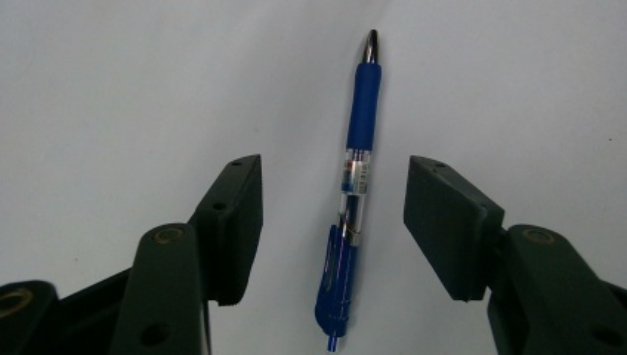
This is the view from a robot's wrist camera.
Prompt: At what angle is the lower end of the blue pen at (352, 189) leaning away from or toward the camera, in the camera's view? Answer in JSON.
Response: {"direction": "away", "degrees": 4}

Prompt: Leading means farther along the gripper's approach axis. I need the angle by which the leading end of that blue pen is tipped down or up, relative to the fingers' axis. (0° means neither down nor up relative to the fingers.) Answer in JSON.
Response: {"direction": "up", "degrees": 75}

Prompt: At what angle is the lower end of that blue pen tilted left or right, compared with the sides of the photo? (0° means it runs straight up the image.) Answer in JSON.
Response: {"direction": "left", "degrees": 9}

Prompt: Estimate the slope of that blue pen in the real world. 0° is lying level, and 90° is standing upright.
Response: 1°

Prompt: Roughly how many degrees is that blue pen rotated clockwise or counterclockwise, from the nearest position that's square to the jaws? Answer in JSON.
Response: {"direction": "clockwise", "degrees": 9}

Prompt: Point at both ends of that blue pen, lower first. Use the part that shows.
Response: (327, 351) and (375, 30)

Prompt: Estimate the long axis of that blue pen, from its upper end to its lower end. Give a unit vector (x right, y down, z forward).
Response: x=-0.14, y=0.99, z=0.04

